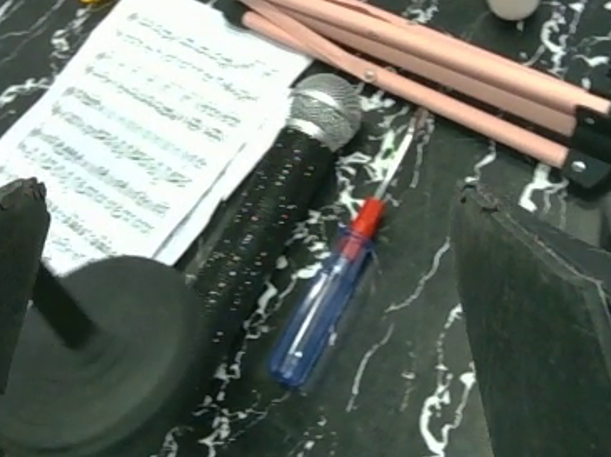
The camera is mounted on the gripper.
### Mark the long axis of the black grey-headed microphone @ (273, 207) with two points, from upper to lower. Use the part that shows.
(345, 80) and (197, 338)

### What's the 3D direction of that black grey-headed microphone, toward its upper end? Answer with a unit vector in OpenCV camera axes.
x=0.48, y=-0.86, z=0.19

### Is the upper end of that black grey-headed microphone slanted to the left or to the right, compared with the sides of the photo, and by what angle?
30° to the right

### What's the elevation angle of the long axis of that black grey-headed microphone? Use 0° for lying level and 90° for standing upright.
4°

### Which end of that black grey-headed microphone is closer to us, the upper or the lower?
the lower end

